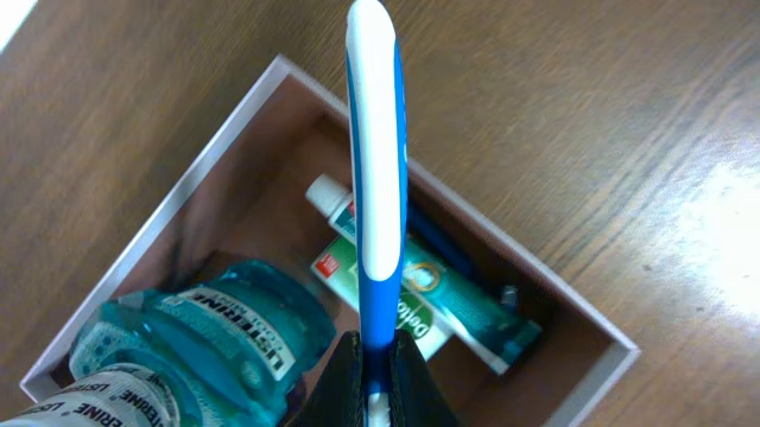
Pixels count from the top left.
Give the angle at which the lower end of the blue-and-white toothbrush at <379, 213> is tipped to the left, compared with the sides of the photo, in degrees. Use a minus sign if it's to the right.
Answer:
0
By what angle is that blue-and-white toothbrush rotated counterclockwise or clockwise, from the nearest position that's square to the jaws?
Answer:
1° CCW.
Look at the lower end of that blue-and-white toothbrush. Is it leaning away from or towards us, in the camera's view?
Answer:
Away.
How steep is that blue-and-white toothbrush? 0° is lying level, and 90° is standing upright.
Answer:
23°.
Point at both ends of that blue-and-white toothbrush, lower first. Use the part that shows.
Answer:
<380, 426> and <378, 0>
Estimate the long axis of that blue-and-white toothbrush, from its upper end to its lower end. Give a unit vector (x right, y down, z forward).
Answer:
[0.00, 0.93, 0.37]
